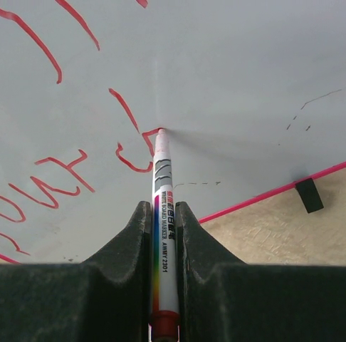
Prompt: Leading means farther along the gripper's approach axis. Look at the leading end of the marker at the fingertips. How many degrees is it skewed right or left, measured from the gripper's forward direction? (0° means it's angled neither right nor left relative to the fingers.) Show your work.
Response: Ends: upper 161,128; lower 165,341
Axis, lower to upper (right, down, forward): [-0.04, -0.51, 0.86]
Fingers: [-0.01, -0.72, 0.70]
Result: left by 1°

